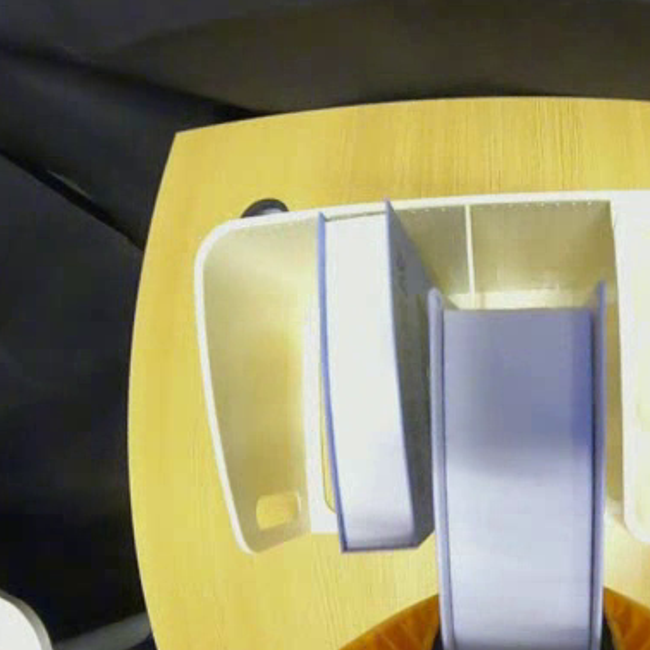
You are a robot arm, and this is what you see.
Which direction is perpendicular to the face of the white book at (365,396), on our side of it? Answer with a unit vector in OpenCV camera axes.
x=-0.32, y=-0.18, z=-0.93
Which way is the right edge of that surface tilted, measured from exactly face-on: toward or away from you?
toward
